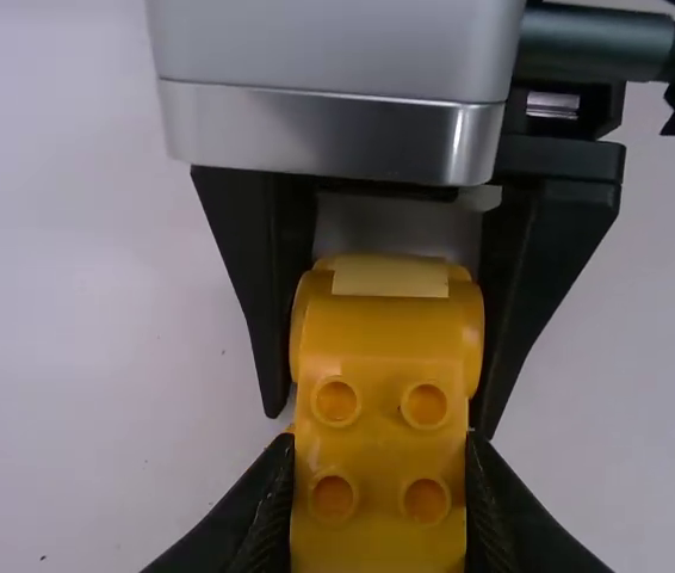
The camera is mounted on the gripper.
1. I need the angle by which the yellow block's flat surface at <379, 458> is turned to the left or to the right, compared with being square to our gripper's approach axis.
Left by 3°
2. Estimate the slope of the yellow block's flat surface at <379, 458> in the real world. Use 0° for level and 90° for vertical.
5°
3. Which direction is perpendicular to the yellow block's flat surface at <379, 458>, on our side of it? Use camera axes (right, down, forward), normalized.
[-0.12, -0.21, -0.97]
